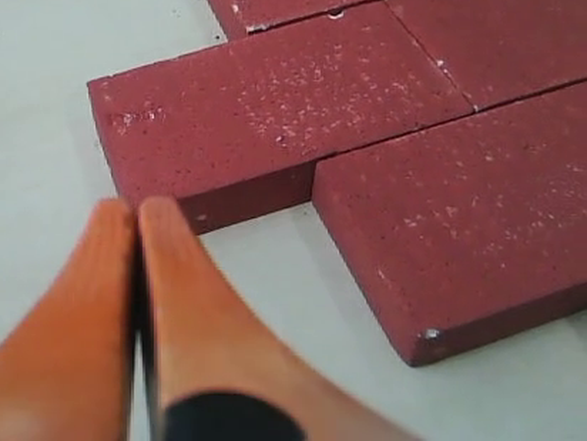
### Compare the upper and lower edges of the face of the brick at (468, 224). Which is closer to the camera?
the lower edge

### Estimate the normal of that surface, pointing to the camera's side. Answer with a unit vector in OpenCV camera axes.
[0.07, -0.51, -0.86]

